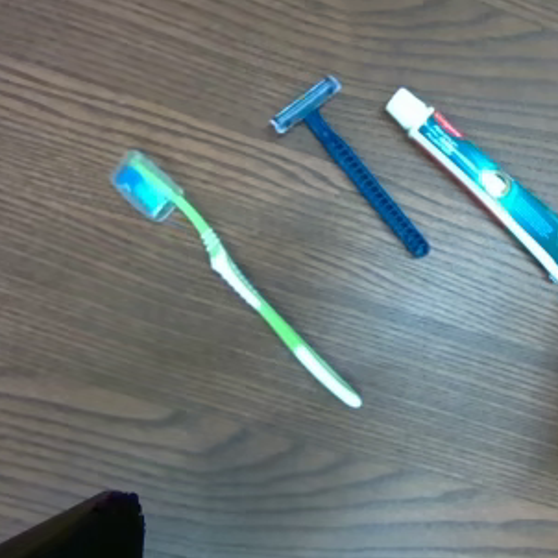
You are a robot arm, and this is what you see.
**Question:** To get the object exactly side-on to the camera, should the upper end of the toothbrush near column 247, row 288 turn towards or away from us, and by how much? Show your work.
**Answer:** Ends: upper column 126, row 153; lower column 355, row 409
Axis, lower to upper (right, down, forward): x=-0.65, y=-0.76, z=0.08
Result: turn it towards us by 6°

